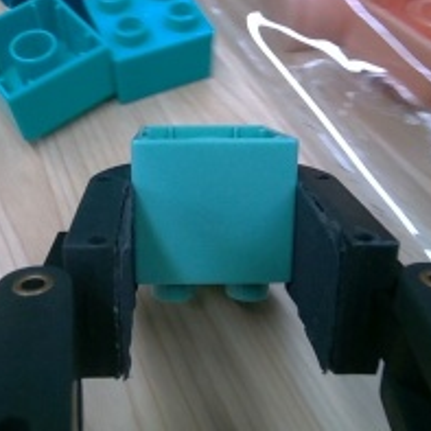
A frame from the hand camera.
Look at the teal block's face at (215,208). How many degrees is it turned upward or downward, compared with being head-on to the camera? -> downward by 12 deg
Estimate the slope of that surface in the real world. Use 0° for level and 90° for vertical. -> 40 deg
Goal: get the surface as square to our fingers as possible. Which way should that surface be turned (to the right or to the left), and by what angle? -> turn it to the right by 2 deg
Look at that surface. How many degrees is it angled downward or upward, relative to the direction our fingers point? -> upward by 11 deg
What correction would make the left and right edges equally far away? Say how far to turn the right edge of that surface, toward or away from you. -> turn it toward me by 4 deg
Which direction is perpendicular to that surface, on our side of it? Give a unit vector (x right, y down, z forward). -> x=0.07, y=0.21, z=-0.97
